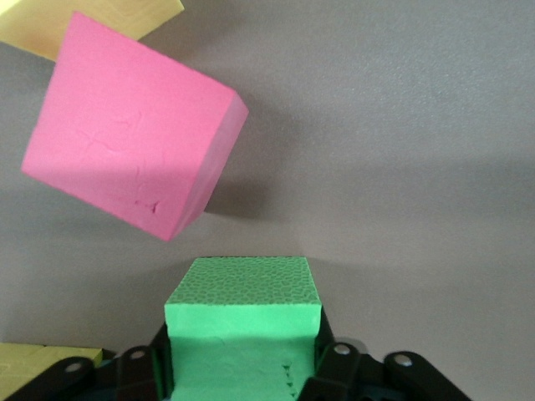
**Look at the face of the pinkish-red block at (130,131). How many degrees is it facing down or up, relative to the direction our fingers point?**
3° down

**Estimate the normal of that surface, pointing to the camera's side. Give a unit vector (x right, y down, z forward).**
x=-0.03, y=0.16, z=-0.99

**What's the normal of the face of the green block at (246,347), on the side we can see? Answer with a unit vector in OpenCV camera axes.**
x=-0.02, y=0.15, z=-0.99

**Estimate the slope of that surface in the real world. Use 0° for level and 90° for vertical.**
1°

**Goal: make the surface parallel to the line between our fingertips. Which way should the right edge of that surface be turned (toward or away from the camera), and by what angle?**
turn it 1° away from the camera

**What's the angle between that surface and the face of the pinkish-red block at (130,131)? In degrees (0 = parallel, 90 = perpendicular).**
1°

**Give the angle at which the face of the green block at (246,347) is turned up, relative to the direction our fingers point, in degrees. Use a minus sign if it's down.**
-2

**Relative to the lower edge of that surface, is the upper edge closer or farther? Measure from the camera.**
closer

